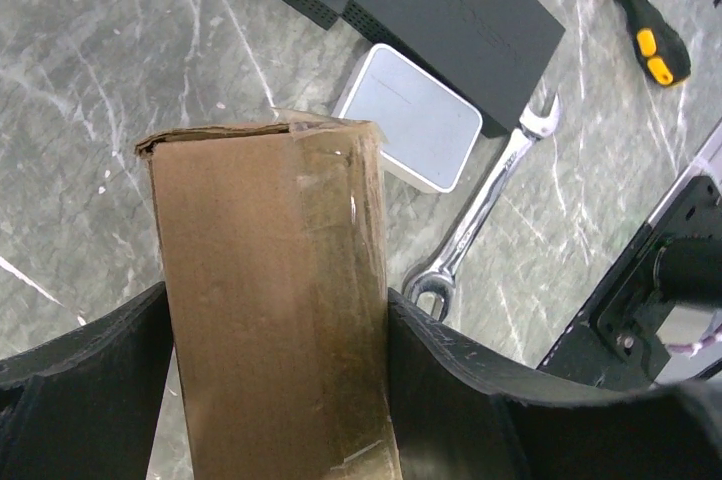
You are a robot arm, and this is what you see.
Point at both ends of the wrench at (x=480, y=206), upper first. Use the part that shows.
(x=552, y=93) and (x=416, y=305)
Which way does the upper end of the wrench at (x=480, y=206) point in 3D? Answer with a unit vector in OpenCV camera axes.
[0.55, -0.82, 0.18]
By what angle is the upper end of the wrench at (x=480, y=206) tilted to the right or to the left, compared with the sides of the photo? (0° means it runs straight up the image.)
33° to the right.
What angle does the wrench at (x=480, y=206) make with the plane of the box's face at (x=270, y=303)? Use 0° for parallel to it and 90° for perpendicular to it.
4°.
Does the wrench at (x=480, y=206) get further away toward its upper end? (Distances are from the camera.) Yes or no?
Yes.
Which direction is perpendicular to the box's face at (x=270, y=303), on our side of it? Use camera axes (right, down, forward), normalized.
[0.31, 0.07, -0.95]
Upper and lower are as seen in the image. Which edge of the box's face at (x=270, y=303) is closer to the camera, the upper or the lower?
The upper edge.
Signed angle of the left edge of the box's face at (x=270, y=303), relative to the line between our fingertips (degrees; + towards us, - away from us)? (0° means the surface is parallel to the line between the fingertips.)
10
